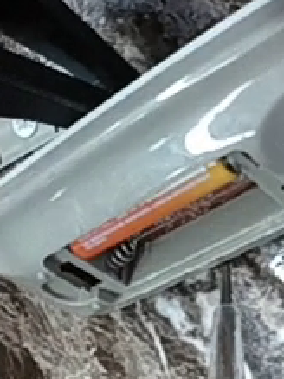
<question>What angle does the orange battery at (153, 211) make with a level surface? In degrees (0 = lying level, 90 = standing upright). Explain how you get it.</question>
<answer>Ends: right (233, 167); left (73, 255)
Axis, left to right (right, down, forward): (0.73, -0.42, -0.54)
Up: (-0.59, -0.02, -0.81)
Result: 1 degree</answer>
